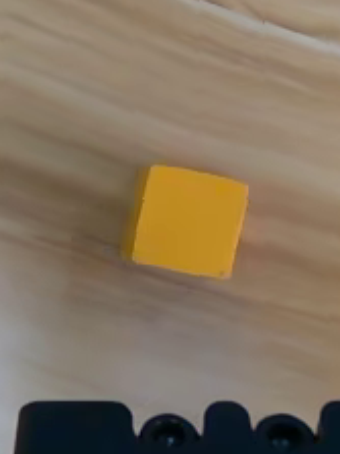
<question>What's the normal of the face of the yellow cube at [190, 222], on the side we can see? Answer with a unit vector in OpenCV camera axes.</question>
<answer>(0.15, -0.02, -0.99)</answer>
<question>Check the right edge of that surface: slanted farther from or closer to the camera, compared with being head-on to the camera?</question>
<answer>Farther.</answer>
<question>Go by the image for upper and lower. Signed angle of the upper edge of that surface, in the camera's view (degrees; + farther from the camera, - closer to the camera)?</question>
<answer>1</answer>
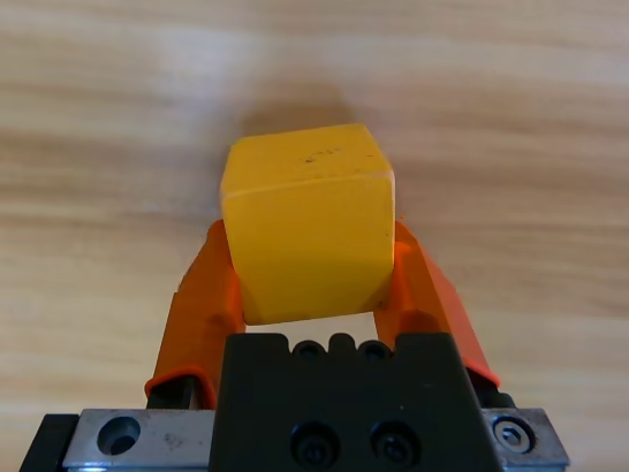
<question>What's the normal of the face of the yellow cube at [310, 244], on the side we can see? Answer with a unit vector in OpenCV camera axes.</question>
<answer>(0.07, 0.50, -0.86)</answer>
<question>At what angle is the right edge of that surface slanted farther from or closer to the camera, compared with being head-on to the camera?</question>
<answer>4° farther.</answer>
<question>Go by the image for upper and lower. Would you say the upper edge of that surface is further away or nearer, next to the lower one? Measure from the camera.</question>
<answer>Nearer.</answer>
